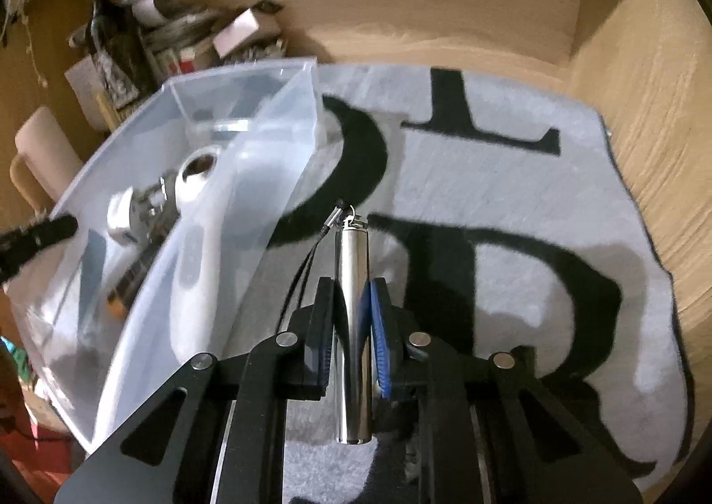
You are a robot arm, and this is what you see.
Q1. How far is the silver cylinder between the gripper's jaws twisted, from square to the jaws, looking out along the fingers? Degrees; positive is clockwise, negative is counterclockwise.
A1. -2

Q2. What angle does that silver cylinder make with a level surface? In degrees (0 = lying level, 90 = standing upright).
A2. 10 deg

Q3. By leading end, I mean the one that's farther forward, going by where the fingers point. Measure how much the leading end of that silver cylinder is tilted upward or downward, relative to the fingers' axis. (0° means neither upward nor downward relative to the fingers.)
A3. 47 deg up

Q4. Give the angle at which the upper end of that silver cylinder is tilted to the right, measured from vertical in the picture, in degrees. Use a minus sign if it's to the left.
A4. -2

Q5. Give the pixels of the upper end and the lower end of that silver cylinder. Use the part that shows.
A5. column 349, row 216 and column 357, row 444

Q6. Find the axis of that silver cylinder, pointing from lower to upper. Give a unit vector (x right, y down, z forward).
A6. x=-0.04, y=-0.93, z=0.36

